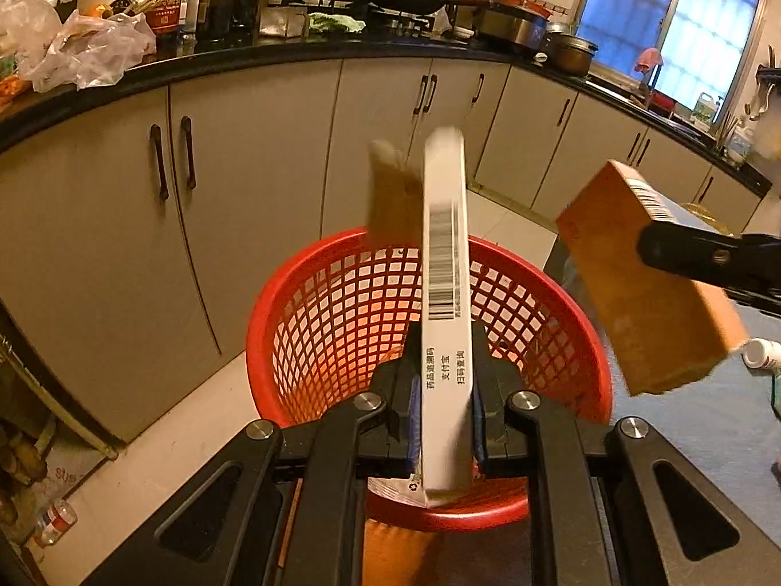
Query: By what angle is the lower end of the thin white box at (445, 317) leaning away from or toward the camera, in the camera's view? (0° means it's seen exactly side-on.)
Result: Toward by 6°.
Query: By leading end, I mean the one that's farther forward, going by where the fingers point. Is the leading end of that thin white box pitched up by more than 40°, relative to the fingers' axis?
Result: Yes.
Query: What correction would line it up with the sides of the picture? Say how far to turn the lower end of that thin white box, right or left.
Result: 0°.
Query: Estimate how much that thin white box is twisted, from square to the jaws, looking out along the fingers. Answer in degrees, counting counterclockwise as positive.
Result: 1
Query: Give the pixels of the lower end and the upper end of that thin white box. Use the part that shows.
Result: (447, 503) and (444, 129)
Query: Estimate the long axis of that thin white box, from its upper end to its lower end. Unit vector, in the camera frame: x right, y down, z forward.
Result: [-0.03, 0.99, -0.14]
